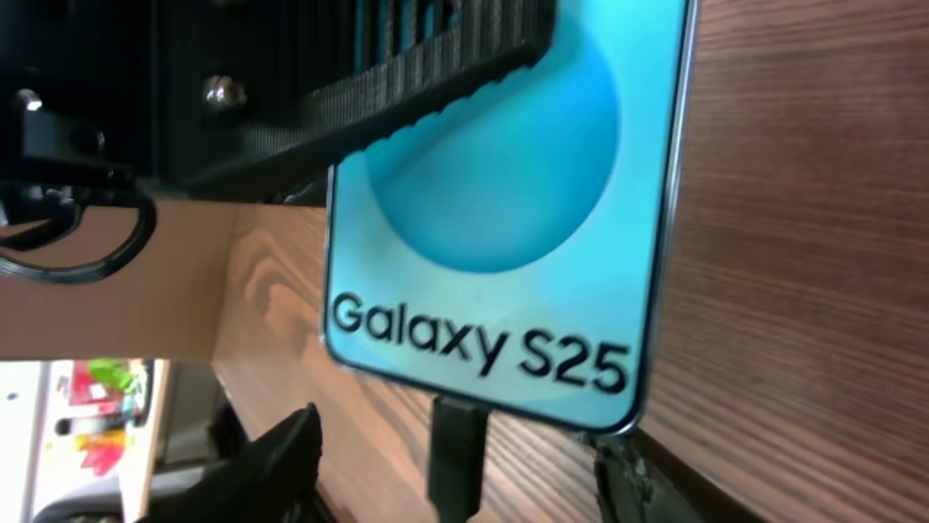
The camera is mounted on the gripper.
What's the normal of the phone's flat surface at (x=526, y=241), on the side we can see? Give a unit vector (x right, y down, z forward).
x=-0.42, y=0.03, z=-0.91
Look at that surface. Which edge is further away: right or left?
the left edge
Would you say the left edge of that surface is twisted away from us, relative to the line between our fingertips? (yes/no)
yes
